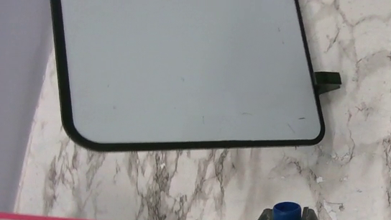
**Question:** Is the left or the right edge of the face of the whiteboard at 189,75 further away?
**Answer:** The right edge.

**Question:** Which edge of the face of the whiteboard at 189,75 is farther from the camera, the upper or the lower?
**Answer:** The upper edge.

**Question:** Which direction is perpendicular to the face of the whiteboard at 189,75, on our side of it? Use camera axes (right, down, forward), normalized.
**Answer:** (0.27, -0.40, -0.88)

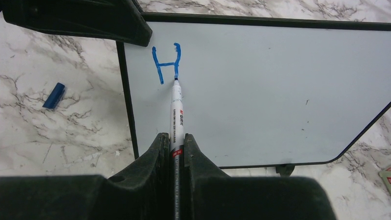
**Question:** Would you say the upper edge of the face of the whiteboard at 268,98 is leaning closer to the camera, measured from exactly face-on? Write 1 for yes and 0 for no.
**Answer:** 1

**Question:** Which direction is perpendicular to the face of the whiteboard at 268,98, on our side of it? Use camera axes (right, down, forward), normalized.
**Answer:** (0.12, 0.69, -0.72)

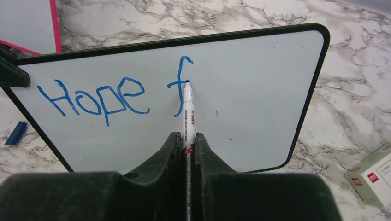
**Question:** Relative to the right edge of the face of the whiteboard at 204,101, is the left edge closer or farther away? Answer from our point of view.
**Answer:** Closer.

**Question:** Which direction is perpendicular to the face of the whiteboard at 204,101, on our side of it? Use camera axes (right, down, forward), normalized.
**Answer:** (0.11, 0.61, -0.79)

